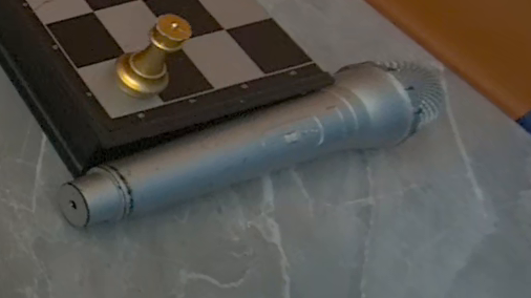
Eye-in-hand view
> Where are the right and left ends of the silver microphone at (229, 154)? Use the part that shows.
(445, 81) and (62, 211)
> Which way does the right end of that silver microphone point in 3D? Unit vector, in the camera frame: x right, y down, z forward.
(0.69, -0.29, 0.66)
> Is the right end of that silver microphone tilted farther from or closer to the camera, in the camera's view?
Farther
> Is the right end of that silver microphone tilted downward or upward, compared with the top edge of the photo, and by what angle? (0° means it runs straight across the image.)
19 deg up
